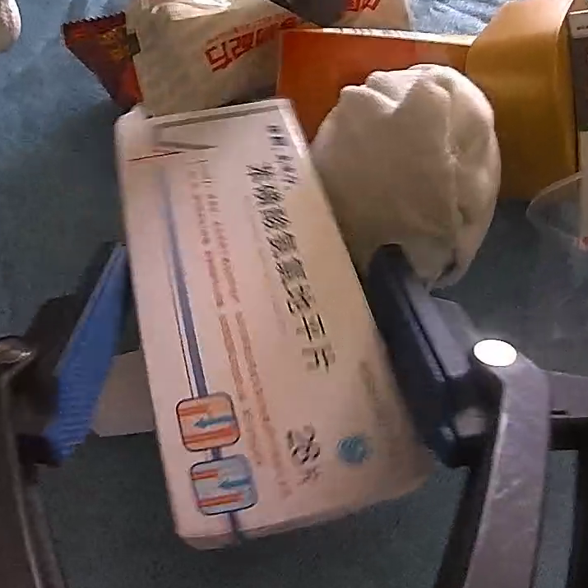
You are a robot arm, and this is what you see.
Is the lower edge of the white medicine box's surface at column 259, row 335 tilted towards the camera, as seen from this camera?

yes

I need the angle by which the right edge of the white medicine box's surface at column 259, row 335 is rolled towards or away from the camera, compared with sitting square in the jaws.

3 degrees towards the camera

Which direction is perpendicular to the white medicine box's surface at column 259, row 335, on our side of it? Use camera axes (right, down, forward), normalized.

[0.03, -0.39, -0.92]

